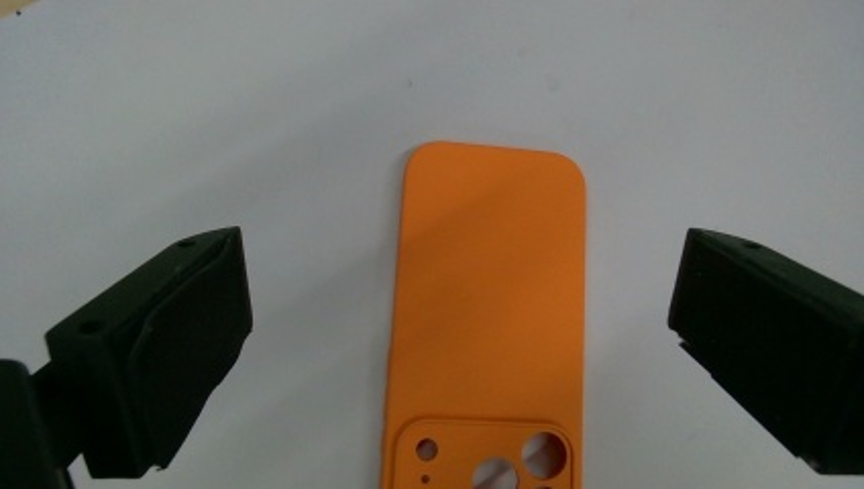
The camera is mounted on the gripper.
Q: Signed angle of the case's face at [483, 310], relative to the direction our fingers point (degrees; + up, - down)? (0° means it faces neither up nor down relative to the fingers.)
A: 26
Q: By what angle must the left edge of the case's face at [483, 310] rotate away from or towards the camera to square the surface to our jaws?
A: Turn it away from the camera by 5 degrees
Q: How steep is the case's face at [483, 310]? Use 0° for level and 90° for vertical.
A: 1 degree
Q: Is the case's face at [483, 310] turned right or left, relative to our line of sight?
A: Right
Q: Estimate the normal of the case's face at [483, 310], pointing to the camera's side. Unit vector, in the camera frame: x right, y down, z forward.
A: (0.09, -0.15, -0.98)
